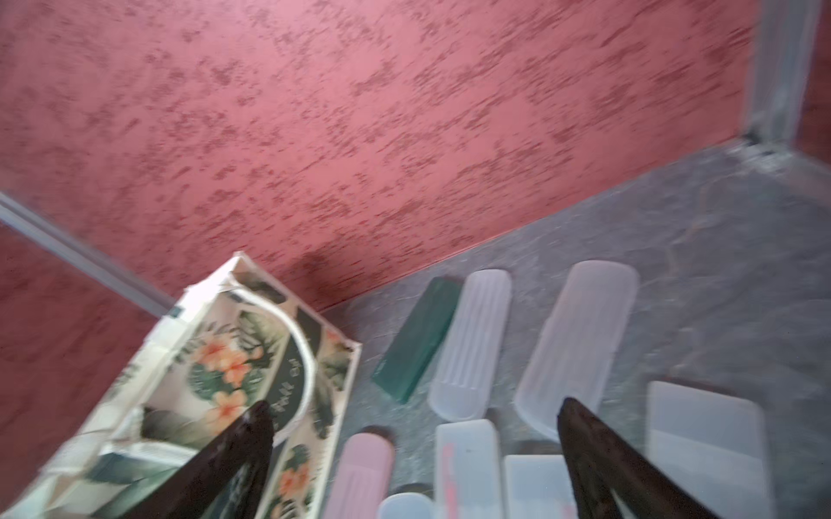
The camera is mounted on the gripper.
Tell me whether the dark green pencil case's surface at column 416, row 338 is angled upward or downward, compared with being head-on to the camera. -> Upward.
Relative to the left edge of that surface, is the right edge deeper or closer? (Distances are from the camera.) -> Closer.
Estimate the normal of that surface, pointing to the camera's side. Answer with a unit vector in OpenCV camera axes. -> (-0.45, -0.63, -0.63)
